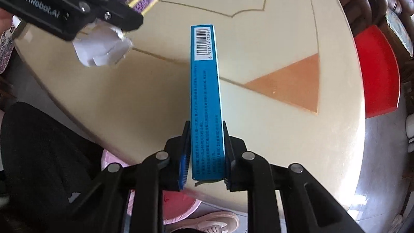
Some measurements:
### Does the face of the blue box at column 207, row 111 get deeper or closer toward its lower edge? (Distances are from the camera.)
closer

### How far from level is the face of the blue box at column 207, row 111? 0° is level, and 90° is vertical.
4°

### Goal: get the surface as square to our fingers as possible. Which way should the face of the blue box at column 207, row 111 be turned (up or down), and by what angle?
turn it 40° down

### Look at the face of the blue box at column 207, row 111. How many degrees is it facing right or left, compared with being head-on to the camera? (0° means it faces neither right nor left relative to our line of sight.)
2° left

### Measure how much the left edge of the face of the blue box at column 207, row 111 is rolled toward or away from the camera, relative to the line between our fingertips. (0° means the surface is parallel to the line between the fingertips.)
3° away

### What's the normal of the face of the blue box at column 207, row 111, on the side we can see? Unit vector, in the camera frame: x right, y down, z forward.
[-0.04, -0.25, -0.97]

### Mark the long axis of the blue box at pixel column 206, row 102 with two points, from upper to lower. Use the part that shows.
column 202, row 24 and column 209, row 180

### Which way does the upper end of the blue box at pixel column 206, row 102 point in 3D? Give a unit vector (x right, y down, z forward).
[-0.04, -0.97, 0.25]

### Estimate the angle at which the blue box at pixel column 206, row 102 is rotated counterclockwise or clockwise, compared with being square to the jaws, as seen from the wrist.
3° counterclockwise

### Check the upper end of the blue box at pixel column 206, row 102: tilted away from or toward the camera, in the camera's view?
away

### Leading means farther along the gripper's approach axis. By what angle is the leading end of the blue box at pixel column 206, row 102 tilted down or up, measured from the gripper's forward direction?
50° up

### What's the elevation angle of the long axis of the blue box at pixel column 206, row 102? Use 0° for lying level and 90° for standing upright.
2°

